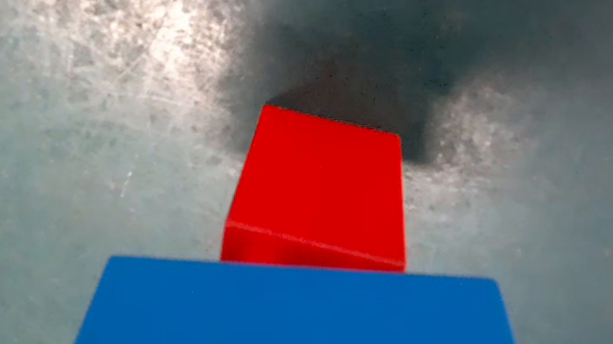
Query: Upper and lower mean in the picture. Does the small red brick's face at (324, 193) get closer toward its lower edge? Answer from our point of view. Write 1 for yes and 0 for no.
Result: 1
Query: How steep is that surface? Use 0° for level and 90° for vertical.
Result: 87 degrees.
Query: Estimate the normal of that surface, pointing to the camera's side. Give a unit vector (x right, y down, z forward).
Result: x=0.18, y=-0.77, z=-0.61
